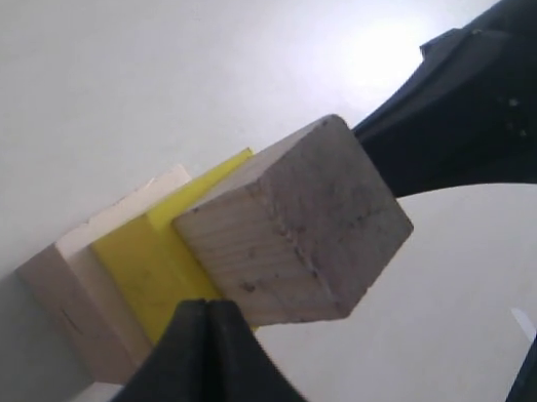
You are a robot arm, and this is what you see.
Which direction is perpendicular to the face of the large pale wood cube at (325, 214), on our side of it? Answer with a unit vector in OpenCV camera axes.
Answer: x=0.59, y=-0.25, z=-0.77
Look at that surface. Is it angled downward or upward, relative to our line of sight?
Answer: upward
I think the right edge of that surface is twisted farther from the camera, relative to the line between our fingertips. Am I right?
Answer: yep
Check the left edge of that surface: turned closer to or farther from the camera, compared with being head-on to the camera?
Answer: closer to the camera
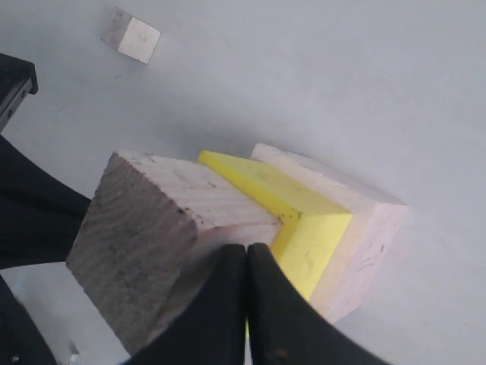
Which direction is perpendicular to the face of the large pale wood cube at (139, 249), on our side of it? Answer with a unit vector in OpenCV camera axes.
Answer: x=-0.55, y=-0.09, z=-0.83
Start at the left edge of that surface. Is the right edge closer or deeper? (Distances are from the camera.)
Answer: closer
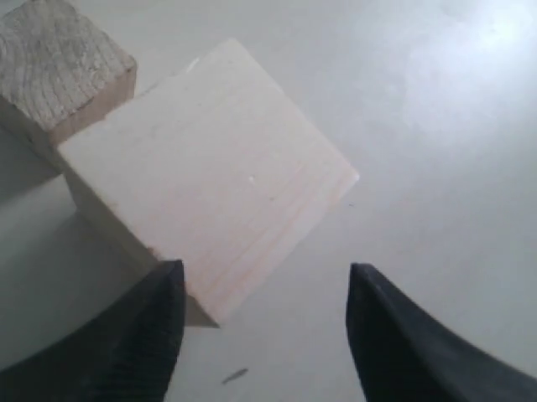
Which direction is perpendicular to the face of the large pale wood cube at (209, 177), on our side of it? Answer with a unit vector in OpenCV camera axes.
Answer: x=0.33, y=-0.25, z=-0.91
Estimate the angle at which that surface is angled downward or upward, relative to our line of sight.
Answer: upward by 18 degrees
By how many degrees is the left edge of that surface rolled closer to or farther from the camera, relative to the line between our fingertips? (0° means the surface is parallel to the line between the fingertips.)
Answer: closer to the camera by 19 degrees
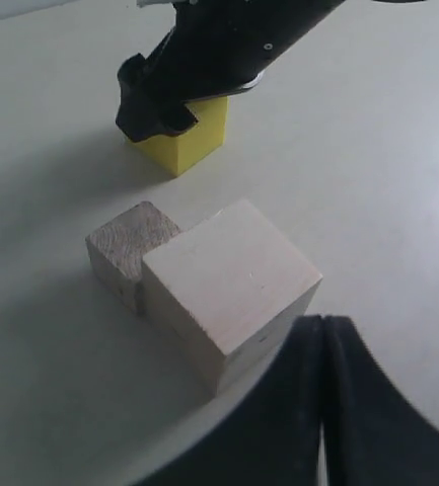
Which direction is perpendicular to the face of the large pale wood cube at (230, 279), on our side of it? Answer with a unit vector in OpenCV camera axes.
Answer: x=0.09, y=-0.54, z=-0.84
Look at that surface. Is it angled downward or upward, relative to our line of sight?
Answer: upward
